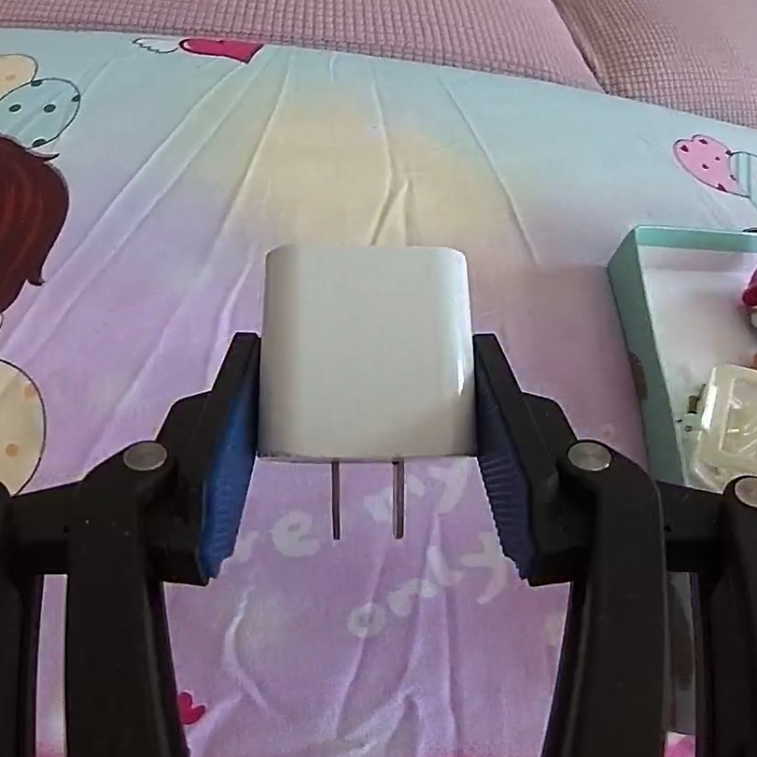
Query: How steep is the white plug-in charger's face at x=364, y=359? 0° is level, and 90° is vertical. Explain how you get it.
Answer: Normal (right, down, forward): (0.09, -0.15, -0.98)
Up: (0.16, -0.40, -0.90)
Result: 16°
